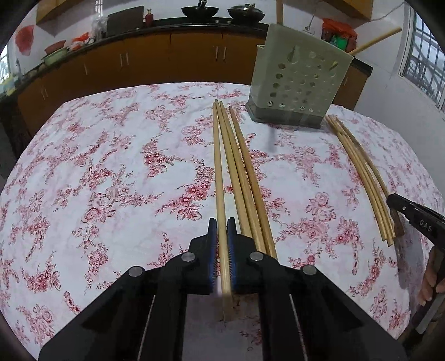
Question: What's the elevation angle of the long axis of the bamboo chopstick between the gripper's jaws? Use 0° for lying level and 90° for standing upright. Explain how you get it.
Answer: Ends: lower (228, 320); upper (214, 103)
Axis, upper to lower (right, down, forward): (0.06, 0.77, -0.64)
Up: (0.10, -0.62, -0.78)
Result: 2°.

